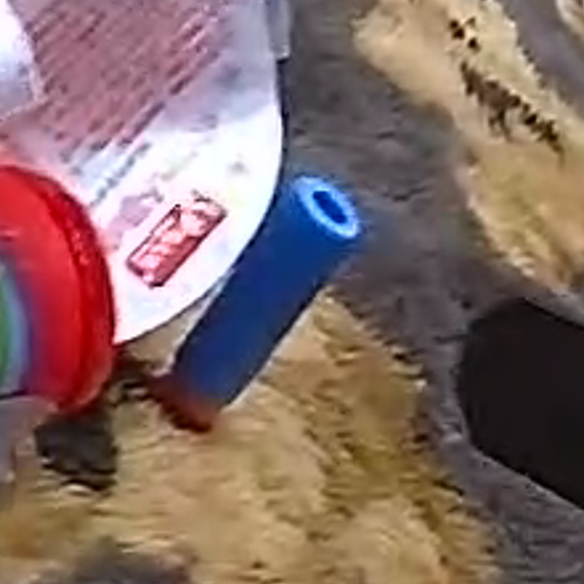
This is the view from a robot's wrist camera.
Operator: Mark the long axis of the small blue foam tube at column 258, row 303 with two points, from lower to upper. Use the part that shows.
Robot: column 171, row 416 and column 341, row 187
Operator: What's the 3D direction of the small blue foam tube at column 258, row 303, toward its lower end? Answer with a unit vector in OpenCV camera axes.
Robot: [-0.58, 0.68, 0.45]
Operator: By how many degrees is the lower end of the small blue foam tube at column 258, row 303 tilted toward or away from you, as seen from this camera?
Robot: 28° away from me
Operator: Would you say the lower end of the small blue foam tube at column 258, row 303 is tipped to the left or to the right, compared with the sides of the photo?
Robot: To the left
